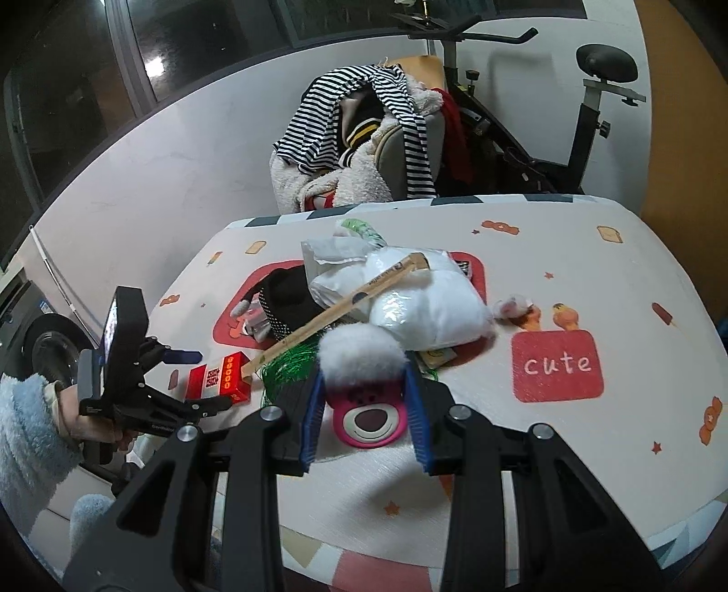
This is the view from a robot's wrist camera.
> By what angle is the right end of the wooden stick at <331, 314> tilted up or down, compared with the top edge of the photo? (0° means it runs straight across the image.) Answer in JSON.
{"direction": "up", "degrees": 33}
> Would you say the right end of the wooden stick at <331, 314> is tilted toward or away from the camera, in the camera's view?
toward
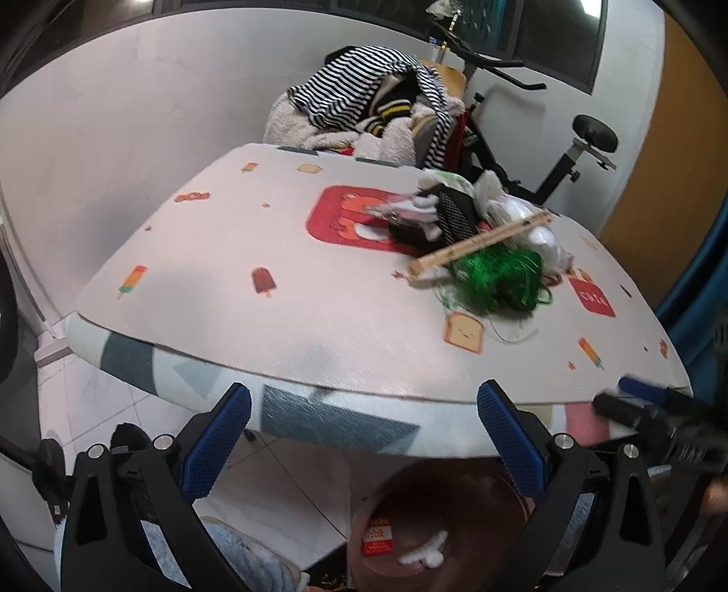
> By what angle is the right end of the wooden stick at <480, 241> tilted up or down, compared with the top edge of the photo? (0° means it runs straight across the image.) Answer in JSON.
{"direction": "up", "degrees": 21}
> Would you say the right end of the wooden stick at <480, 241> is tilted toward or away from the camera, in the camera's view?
away
